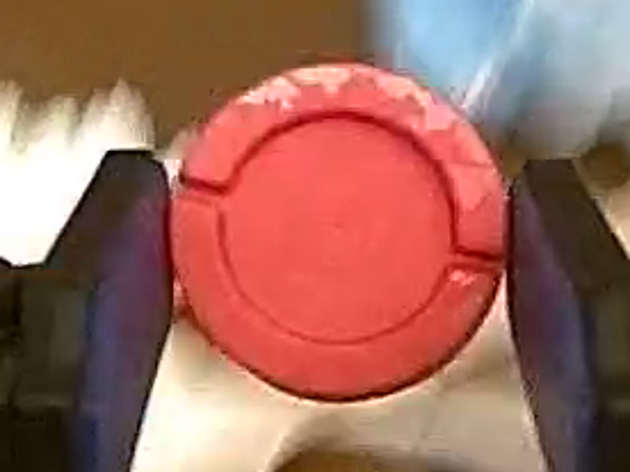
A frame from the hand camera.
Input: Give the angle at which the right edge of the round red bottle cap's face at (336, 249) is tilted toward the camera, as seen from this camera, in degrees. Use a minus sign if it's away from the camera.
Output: 5
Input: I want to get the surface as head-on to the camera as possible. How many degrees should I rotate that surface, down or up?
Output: 0°
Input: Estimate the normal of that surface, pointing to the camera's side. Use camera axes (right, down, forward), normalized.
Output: x=-0.10, y=0.00, z=-1.00
